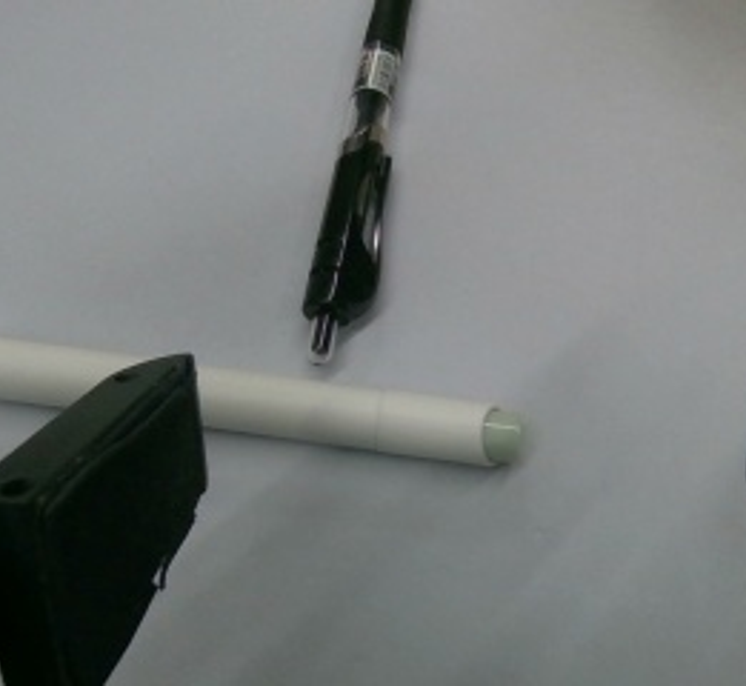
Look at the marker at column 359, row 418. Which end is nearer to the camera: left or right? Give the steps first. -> Ends: left column 191, row 396; right column 522, row 439
Axis, right to left (right, down, forward): [-0.98, -0.12, 0.15]
Result: right
